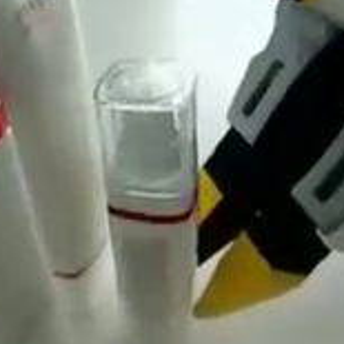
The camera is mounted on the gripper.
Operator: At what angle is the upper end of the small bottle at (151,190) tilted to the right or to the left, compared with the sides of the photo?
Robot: left by 4 degrees
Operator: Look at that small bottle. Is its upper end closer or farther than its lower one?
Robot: closer
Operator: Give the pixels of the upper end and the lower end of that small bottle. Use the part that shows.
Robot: (141,60) and (157,321)
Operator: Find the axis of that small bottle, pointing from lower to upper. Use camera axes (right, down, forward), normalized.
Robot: [-0.02, -0.78, -0.63]
